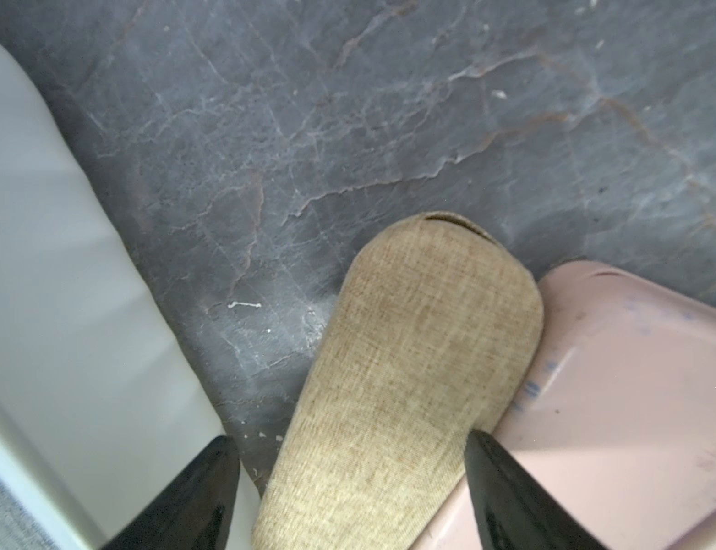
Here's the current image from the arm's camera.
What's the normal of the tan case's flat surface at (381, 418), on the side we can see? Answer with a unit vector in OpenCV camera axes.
x=-0.15, y=0.30, z=-0.94
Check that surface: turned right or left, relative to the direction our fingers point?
left
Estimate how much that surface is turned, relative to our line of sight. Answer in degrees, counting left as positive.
7
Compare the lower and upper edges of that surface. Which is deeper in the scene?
lower
